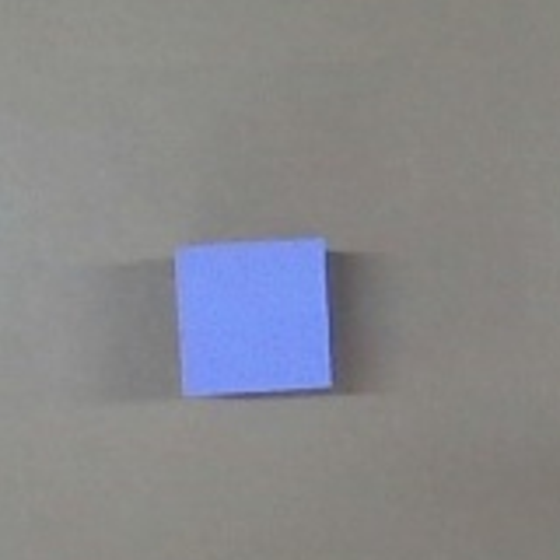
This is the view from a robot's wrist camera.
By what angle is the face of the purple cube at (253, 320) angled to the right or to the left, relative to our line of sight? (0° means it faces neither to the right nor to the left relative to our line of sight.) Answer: 2 degrees to the right
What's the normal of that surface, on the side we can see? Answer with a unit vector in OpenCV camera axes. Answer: x=0.05, y=-0.01, z=-1.00
